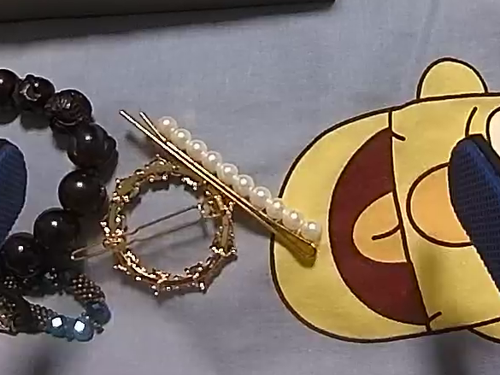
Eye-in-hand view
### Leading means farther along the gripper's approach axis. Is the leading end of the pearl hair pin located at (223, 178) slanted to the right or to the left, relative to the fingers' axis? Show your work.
Ends: left (126, 104); right (323, 247)
Axis, right to left (right, down, forward): (-0.80, -0.58, 0.13)
Fingers: (-0.03, -0.58, 0.82)
Result: Left.

